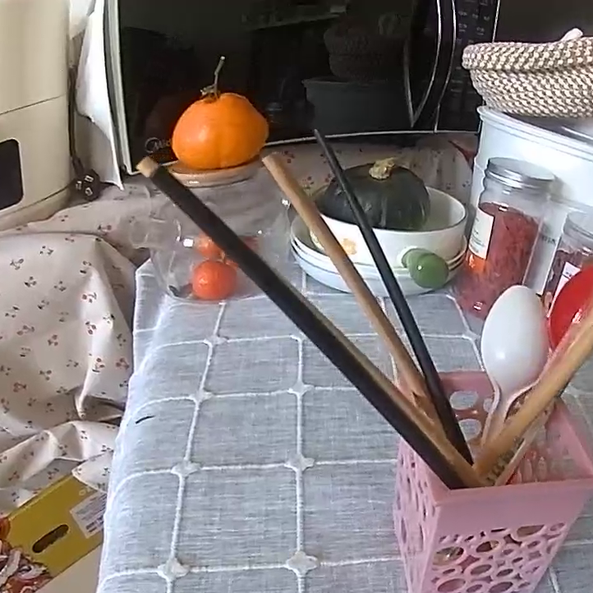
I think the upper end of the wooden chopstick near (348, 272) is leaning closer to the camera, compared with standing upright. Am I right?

no

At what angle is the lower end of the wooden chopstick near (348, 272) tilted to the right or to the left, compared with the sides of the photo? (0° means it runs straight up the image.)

right by 33 deg

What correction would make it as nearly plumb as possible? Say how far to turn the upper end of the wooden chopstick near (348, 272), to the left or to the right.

turn it right by 34 deg

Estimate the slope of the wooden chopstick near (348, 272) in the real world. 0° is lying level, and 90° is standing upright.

55 deg

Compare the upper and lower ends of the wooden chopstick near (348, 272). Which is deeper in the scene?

lower

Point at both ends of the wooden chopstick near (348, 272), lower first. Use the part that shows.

(425, 395) and (267, 154)

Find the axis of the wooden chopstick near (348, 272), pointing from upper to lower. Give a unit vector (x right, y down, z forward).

x=0.56, y=0.80, z=0.21

